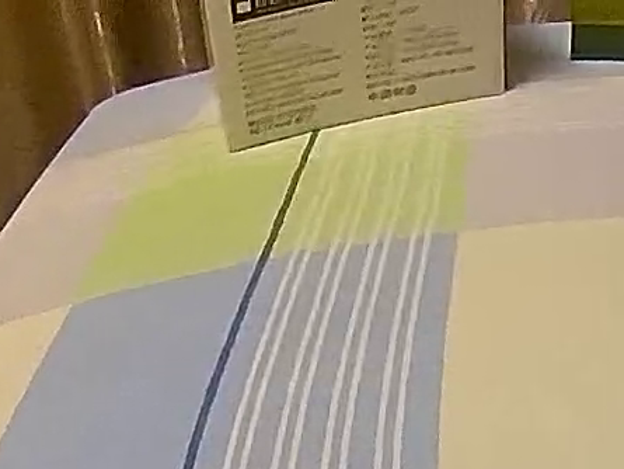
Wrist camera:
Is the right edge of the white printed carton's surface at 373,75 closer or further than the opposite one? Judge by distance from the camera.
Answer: Further.
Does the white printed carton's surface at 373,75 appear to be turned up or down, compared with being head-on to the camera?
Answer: Down.
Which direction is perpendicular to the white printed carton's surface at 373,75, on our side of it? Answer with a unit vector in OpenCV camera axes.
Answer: [0.15, 0.40, -0.90]
